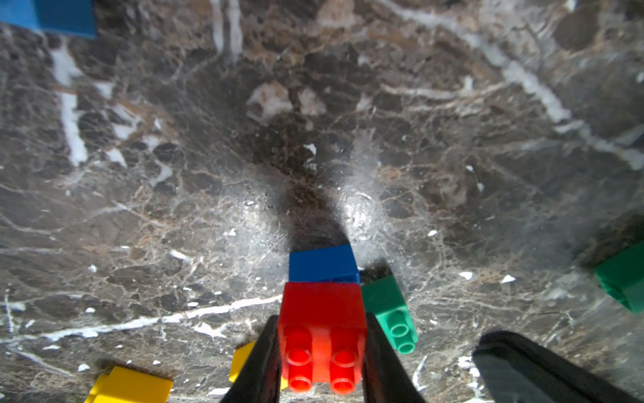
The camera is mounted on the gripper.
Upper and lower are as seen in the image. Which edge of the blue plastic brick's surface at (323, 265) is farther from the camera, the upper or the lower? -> upper
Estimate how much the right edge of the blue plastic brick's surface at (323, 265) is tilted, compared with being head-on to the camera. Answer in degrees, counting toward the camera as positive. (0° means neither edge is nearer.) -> 7
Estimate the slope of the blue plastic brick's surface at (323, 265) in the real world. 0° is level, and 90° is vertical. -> 85 degrees
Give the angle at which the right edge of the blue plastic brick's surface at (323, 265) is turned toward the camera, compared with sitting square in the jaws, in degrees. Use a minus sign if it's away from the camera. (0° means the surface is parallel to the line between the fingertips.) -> 6
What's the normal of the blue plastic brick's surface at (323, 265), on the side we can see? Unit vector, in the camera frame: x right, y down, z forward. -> [-0.10, -0.81, -0.57]
